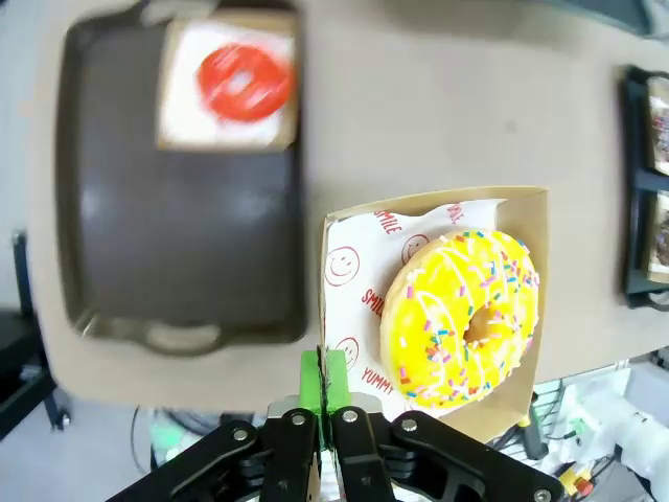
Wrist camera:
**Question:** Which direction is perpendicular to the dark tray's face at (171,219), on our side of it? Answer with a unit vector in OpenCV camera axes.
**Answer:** x=0.13, y=0.14, z=-0.98

